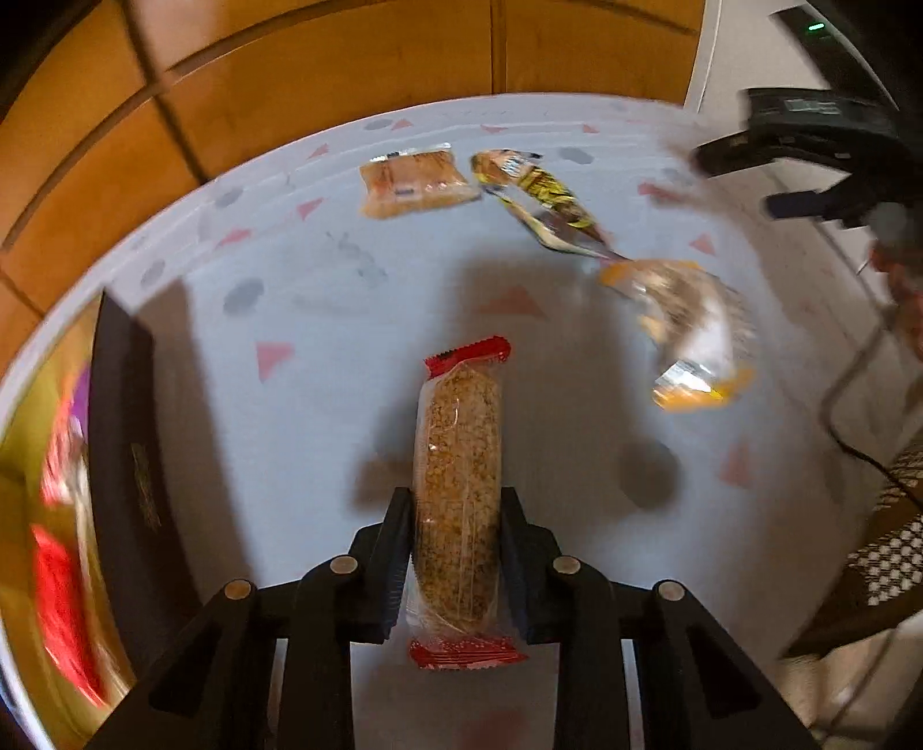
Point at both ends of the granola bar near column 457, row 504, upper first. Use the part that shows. column 463, row 335 and column 449, row 670
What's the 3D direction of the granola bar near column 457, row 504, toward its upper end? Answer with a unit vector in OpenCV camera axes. (0.03, -0.87, 0.49)
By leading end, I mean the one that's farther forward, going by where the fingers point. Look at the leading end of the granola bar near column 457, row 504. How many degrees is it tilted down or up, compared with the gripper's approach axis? up by 50°
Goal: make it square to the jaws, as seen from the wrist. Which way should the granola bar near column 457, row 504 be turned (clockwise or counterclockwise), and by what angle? turn it counterclockwise by 3°
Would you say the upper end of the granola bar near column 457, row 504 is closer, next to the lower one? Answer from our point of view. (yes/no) no
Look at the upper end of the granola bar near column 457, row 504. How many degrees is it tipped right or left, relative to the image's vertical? right by 2°
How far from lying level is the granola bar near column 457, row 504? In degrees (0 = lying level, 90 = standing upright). 1°
